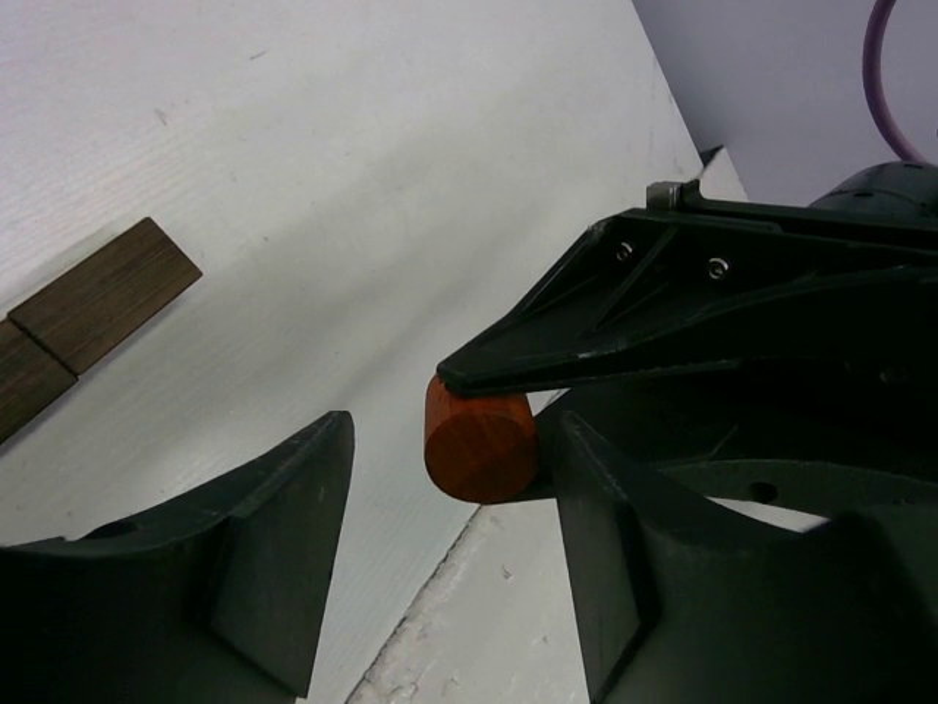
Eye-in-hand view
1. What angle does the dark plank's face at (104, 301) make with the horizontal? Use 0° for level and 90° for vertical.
3 degrees
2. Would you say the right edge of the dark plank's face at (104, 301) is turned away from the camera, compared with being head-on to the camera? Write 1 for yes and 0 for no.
1
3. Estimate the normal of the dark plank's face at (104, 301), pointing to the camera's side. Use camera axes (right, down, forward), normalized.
(0.68, -0.17, -0.71)
